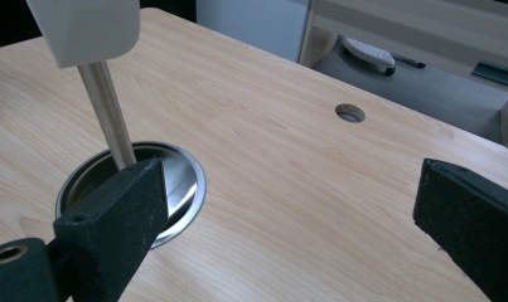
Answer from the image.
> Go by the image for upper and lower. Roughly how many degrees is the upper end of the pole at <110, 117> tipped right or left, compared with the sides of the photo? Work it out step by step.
Ends: upper <90, 63>; lower <128, 167>
Result: Left by 20 deg
